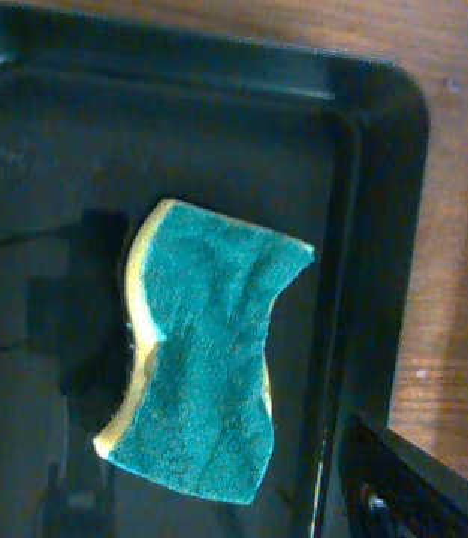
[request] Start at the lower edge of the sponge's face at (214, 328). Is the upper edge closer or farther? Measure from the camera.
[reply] closer
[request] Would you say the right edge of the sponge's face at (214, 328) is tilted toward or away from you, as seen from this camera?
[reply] away from me
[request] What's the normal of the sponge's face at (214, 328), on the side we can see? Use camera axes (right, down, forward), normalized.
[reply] [0.26, 0.11, -0.96]
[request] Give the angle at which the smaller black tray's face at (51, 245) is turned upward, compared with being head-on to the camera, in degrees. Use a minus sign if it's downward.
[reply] -2
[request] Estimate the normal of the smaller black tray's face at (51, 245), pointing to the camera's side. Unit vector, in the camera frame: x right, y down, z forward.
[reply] [0.26, 0.08, -0.96]
